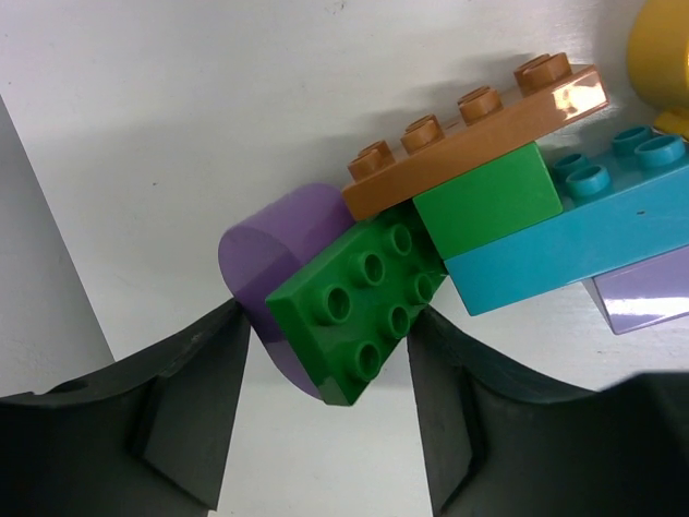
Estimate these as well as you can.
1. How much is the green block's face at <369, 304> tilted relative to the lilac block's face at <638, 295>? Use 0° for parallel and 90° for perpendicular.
64°.
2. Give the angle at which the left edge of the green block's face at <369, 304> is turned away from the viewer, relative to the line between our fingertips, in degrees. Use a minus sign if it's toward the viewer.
-41
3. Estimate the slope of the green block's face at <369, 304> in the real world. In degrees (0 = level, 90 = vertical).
63°.
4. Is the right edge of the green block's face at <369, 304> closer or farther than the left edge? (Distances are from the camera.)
Farther.
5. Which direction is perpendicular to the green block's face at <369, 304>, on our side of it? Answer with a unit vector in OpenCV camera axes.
[0.66, -0.14, -0.74]
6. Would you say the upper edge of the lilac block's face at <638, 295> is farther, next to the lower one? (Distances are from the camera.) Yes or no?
No.
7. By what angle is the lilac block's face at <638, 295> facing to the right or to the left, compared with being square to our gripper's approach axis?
To the left by 13°.
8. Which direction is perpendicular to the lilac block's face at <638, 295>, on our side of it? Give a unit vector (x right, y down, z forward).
[-0.20, 0.46, -0.87]
